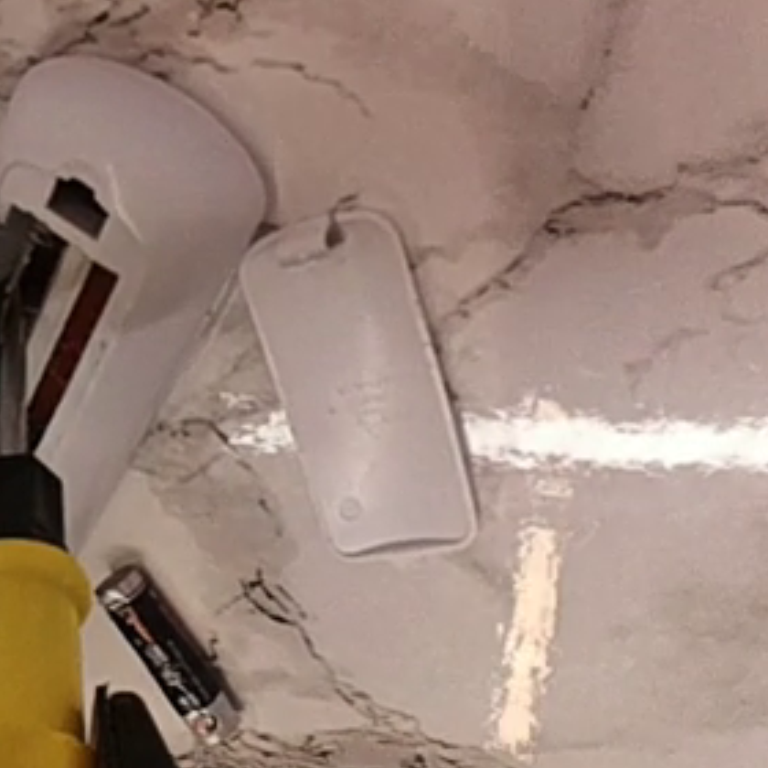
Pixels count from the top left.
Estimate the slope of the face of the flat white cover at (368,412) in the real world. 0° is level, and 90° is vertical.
5°
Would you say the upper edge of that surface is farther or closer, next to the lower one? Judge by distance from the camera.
Closer
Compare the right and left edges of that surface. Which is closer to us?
The right edge
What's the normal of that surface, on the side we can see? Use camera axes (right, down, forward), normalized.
[-0.13, 0.45, -0.89]
